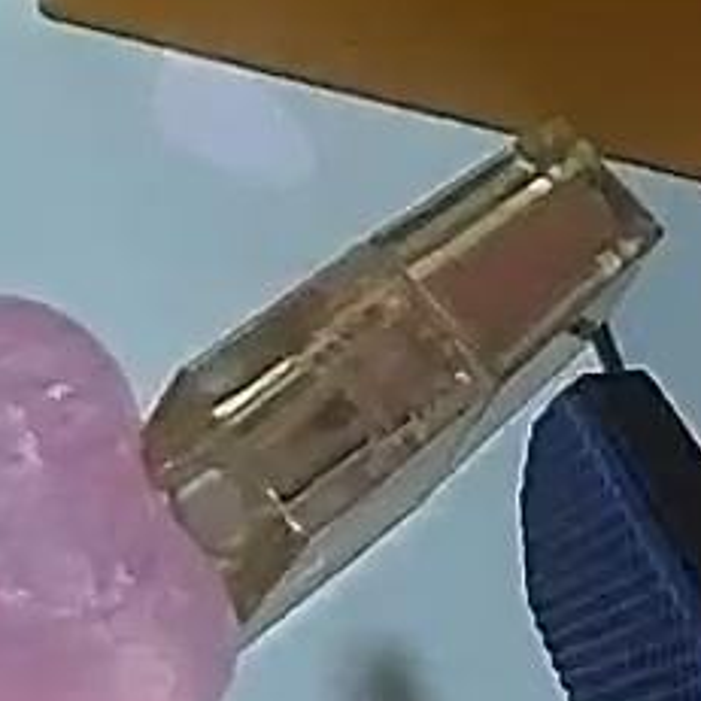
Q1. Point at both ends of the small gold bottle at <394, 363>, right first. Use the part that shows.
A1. <606, 164> and <174, 554>

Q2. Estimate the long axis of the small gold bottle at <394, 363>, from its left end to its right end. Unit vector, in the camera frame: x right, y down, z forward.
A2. (0.56, -0.48, 0.67)

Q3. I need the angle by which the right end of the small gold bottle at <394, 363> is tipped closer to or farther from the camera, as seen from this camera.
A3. Farther by 44 degrees

